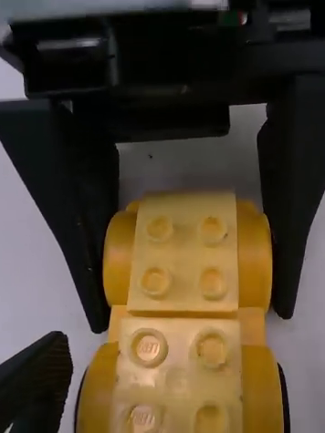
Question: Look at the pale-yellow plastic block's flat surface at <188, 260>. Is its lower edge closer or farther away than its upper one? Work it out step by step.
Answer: Normal (right, down, forward): x=-0.12, y=-0.44, z=-0.89
Result: Closer.

